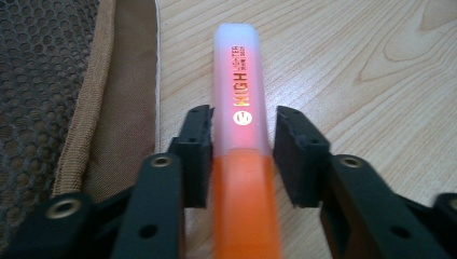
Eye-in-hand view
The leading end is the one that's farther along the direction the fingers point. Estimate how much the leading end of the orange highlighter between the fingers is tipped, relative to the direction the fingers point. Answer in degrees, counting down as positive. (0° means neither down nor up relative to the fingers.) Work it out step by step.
Ends: upper column 238, row 23; lower column 247, row 258
Axis, lower to upper (right, down, forward): (-0.01, -0.89, 0.46)
Fingers: (0.00, -0.30, 0.95)
Result: -45

